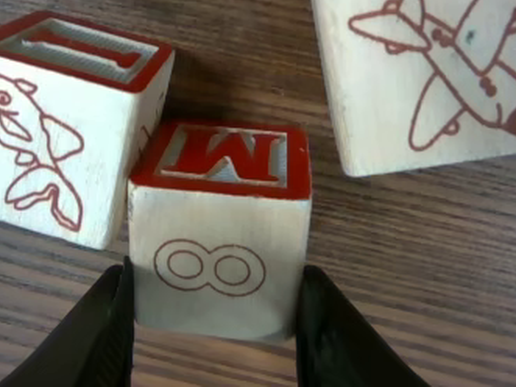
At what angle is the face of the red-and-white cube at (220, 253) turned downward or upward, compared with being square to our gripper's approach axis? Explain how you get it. Normal (right, down, forward): (-0.03, 0.48, -0.88)
Fingers: (-0.06, -0.56, 0.82)
Result: 5 degrees up.
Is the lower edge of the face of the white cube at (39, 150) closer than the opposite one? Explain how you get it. Normal (right, down, forward): (-0.04, 0.50, -0.86)
Result: No.
